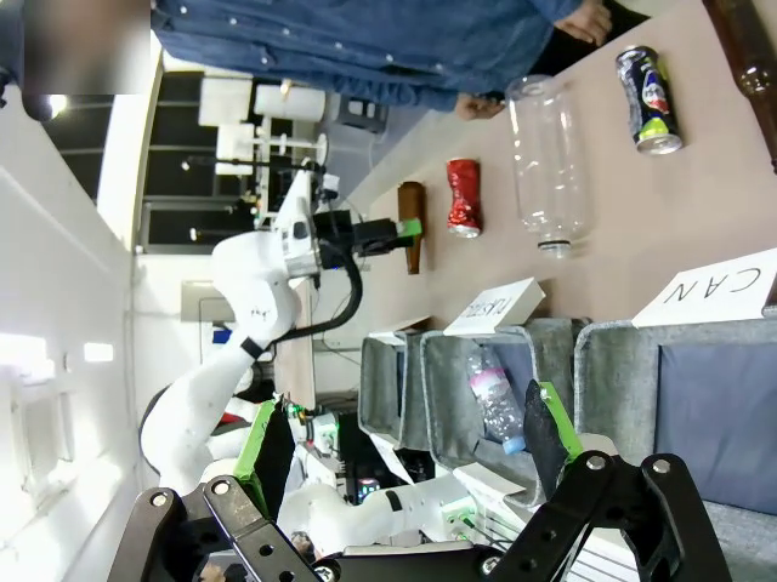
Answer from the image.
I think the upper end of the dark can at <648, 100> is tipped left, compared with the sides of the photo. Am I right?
Yep.
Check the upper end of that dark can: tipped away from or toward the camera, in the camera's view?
Away.
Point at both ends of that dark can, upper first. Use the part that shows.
<632, 46> and <661, 154>
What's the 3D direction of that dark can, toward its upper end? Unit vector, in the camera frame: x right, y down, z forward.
x=-0.03, y=-1.00, z=0.09
